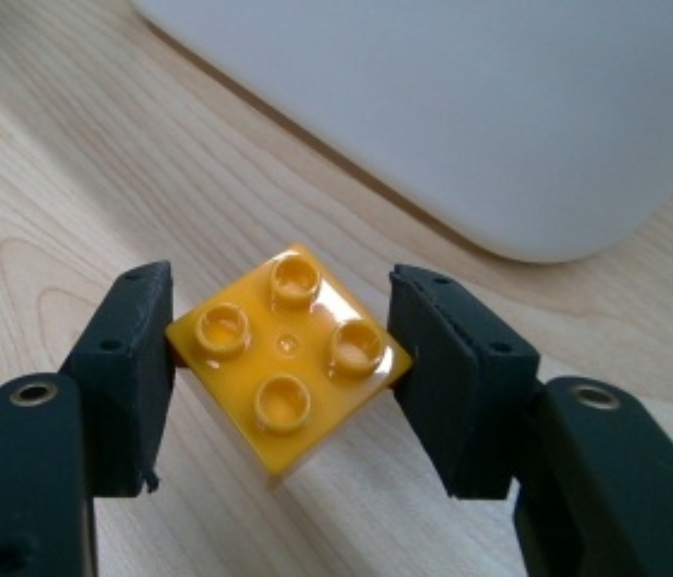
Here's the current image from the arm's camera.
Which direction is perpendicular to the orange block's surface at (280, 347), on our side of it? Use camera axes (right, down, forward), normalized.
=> [0.15, -0.48, -0.86]
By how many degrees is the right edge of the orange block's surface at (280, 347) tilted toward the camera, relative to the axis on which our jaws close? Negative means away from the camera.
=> 1
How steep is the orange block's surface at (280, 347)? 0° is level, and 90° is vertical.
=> 4 degrees.
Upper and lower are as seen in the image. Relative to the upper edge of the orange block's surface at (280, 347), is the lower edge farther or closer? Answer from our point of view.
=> Closer.
